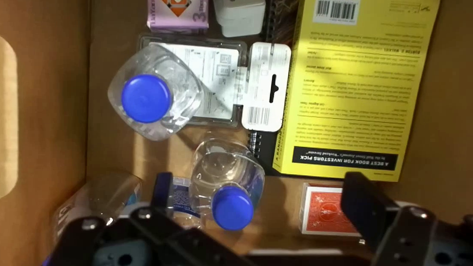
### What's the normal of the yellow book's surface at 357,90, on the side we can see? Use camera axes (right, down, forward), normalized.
[0.09, 0.13, -0.99]

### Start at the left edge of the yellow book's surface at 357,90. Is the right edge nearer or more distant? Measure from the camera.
More distant.

